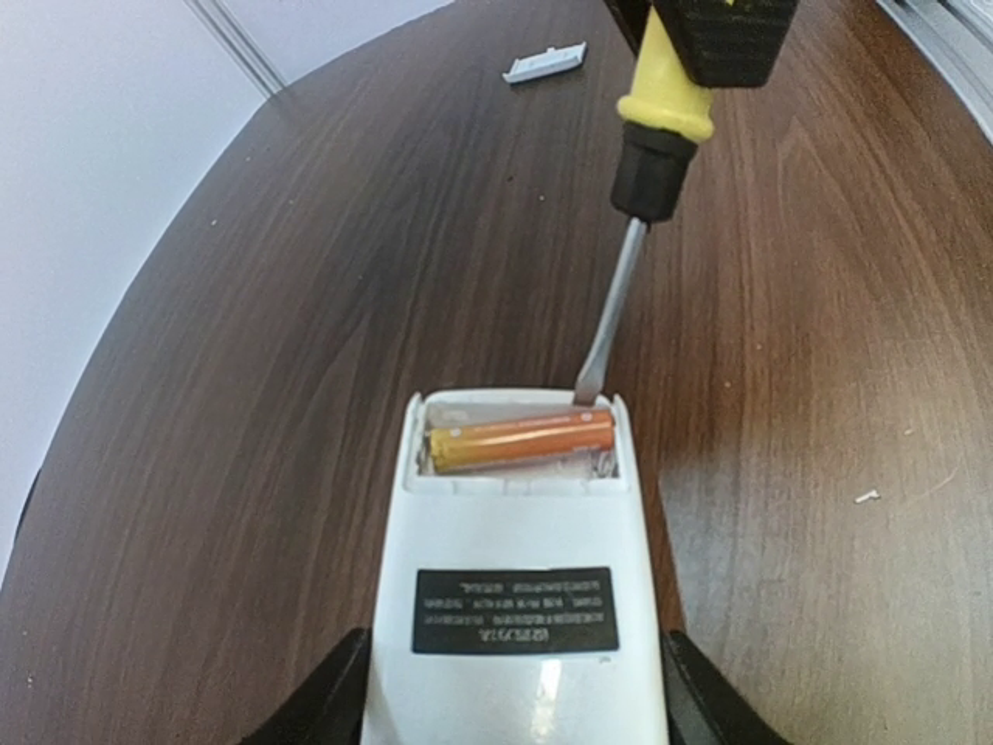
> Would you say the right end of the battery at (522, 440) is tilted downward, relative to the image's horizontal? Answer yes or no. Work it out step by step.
Ends: right (614, 425); left (430, 454)
Result: No
